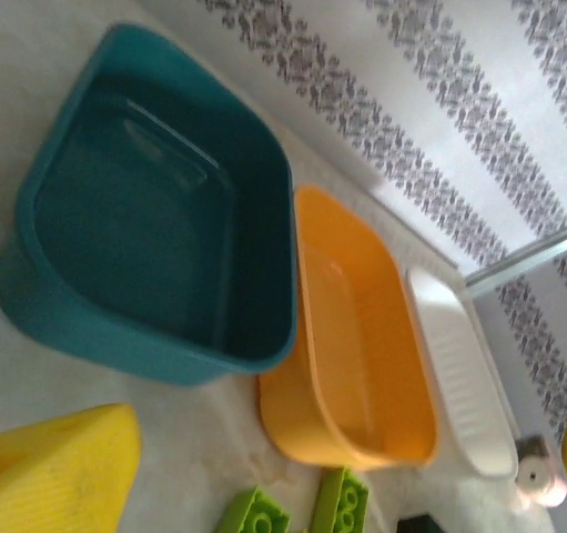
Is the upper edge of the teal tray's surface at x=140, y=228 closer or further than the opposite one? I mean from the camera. further
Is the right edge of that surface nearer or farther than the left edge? farther
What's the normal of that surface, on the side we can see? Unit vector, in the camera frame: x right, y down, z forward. x=0.69, y=-0.46, z=-0.56
